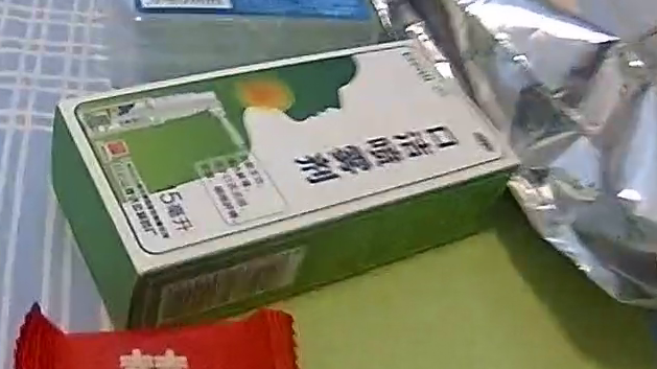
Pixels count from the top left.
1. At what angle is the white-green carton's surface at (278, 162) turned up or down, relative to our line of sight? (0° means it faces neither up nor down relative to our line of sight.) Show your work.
Normal (right, down, forward): (0.28, -0.65, -0.70)
Result: 44 deg up
